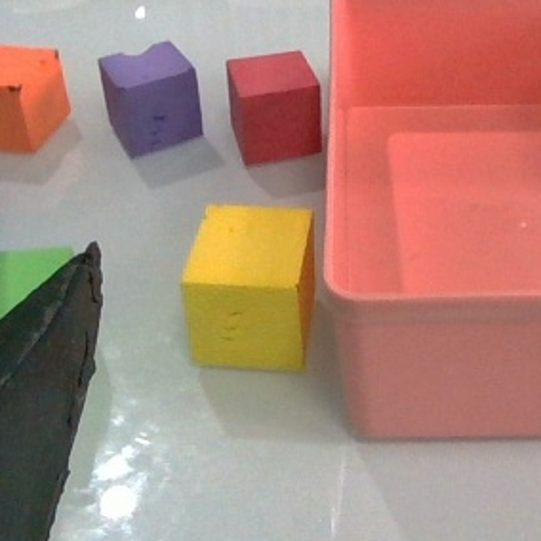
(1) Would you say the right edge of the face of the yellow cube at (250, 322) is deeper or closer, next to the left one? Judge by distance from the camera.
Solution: closer
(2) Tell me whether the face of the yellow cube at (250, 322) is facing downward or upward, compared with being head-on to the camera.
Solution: down
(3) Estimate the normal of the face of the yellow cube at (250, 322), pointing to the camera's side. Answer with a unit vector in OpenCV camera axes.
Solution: (-0.18, 0.69, -0.70)
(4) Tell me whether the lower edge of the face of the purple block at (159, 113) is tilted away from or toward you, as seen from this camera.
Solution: away
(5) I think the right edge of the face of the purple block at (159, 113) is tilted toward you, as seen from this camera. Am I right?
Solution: no
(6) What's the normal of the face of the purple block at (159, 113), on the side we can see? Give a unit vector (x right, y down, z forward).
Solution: (0.45, 0.62, -0.65)
